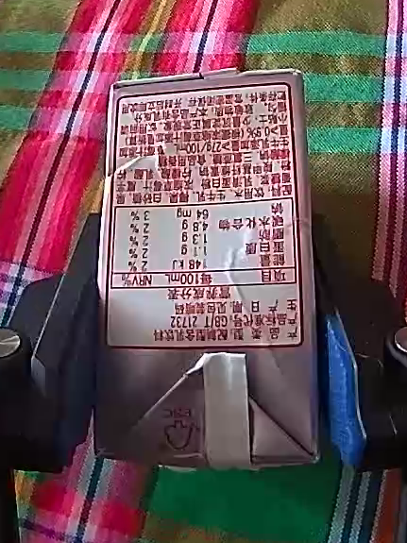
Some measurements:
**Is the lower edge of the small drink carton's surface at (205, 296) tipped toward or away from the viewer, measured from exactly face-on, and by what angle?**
toward the viewer by 7°

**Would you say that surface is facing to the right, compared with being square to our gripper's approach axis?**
no

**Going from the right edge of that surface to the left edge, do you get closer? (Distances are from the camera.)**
no

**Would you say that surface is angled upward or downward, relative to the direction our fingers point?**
upward

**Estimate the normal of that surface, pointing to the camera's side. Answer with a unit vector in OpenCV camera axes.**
x=-0.18, y=-0.17, z=-0.97

